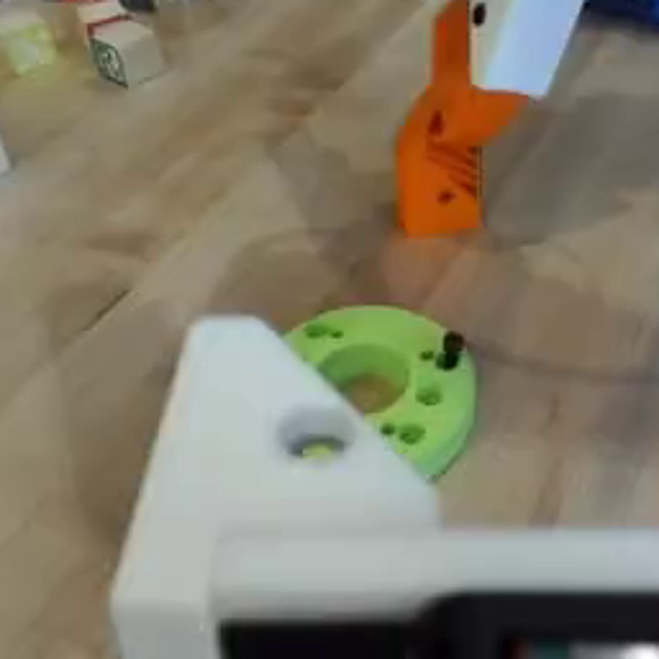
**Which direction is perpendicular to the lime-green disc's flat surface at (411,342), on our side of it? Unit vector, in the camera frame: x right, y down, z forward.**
[-0.09, -0.72, -0.68]

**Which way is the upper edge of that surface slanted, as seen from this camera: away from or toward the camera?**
away

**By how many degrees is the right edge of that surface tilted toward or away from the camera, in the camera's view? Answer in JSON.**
{"direction": "toward", "degrees": 3}

